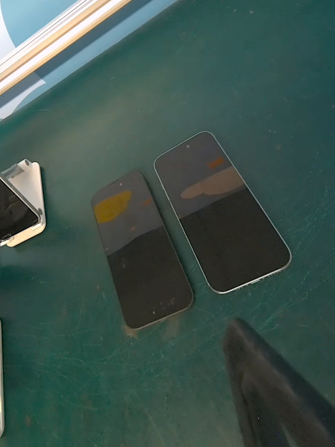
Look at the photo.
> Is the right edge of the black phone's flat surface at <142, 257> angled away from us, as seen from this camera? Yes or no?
no
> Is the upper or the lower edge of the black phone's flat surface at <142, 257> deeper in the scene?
the upper edge
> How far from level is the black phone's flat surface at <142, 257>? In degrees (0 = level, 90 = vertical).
1 degree
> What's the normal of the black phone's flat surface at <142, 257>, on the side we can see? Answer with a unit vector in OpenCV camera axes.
(-0.27, -0.29, -0.92)
